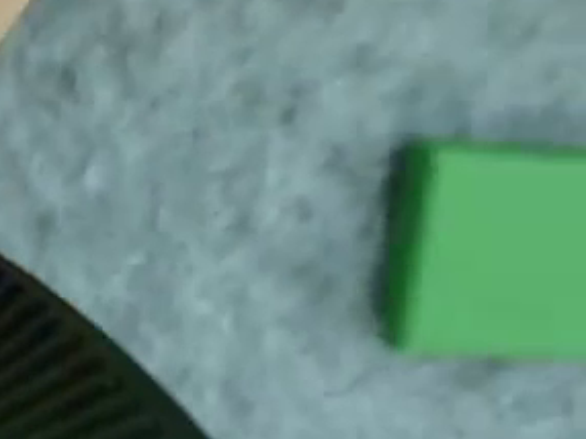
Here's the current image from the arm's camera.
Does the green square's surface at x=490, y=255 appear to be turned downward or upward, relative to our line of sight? Down.
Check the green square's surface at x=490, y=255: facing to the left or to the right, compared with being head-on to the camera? Right.
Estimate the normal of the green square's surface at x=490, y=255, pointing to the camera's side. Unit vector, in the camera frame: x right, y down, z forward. (0.41, 0.30, -0.86)
